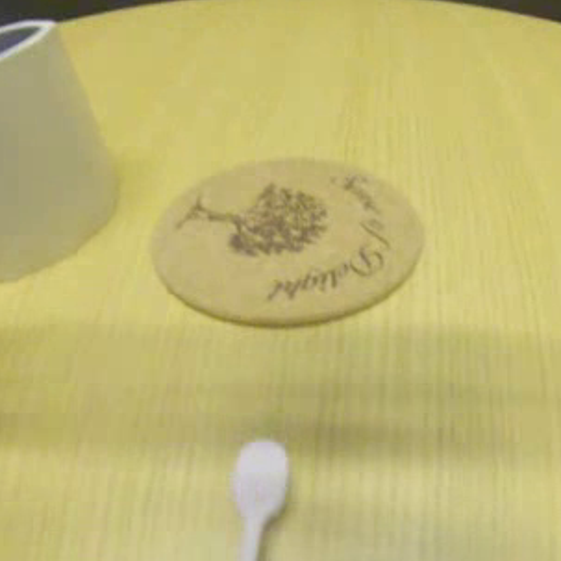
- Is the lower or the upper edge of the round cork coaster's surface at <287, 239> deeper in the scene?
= The upper edge.
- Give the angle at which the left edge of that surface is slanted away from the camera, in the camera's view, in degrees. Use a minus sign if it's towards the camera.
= 7
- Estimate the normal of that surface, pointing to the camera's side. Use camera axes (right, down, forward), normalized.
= (-0.10, -0.66, -0.74)
